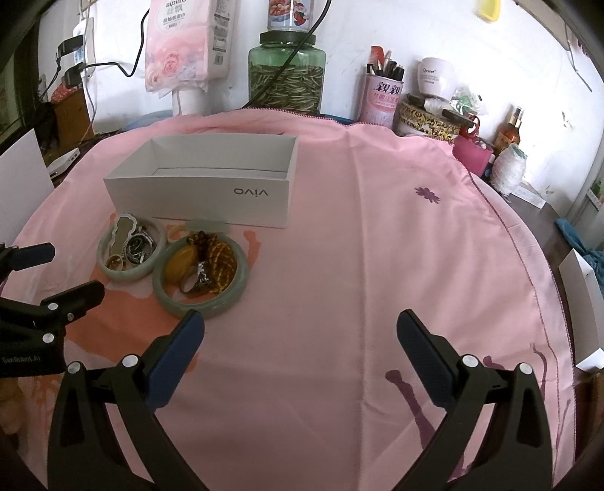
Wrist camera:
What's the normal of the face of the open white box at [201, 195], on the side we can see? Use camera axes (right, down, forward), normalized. [-0.06, 0.71, -0.70]
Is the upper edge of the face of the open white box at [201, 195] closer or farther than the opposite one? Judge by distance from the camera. closer
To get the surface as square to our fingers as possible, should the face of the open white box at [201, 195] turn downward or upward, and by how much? turn it up by 31 deg
